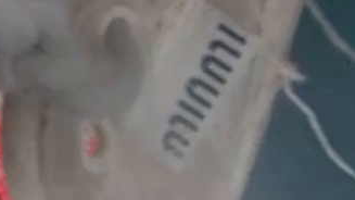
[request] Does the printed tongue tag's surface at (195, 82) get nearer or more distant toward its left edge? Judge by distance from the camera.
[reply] Nearer
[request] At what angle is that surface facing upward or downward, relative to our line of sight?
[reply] Downward by 18 deg
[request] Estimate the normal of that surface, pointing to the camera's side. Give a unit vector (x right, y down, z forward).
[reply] [0.57, 0.27, -0.77]
